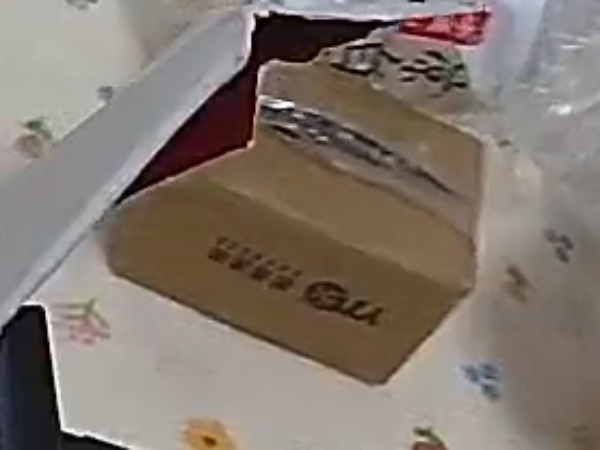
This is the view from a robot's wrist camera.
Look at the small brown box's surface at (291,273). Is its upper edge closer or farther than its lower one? Closer
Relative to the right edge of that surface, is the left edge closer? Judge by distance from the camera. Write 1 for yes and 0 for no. 0
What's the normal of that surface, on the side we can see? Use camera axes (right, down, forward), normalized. x=-0.11, y=0.68, z=-0.72
